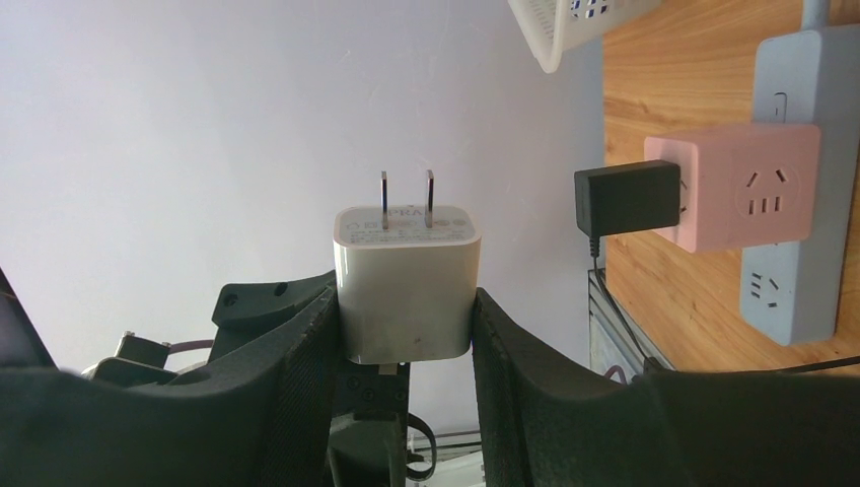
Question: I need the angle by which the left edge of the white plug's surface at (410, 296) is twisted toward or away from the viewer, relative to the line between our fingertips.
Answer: 5° toward

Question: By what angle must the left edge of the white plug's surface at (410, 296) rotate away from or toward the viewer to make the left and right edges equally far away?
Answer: turn it 4° away from the viewer

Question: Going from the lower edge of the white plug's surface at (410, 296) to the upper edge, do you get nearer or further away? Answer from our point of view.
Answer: nearer

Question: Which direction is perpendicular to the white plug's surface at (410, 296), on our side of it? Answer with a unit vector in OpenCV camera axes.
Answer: [0.10, 0.44, -0.89]

